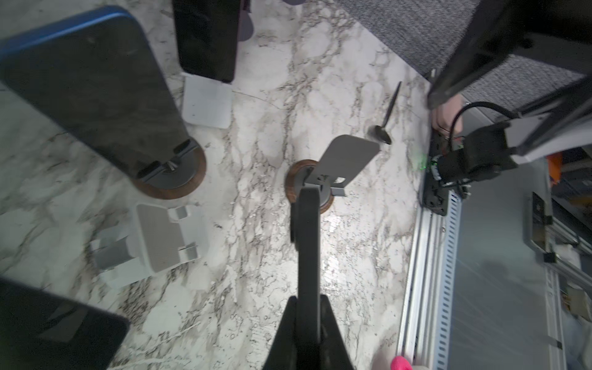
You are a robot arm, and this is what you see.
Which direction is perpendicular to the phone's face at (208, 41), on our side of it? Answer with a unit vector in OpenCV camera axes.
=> x=0.11, y=0.87, z=-0.49
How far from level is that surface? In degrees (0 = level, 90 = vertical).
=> 74 deg
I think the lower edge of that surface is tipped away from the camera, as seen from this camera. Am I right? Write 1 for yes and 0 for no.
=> 1
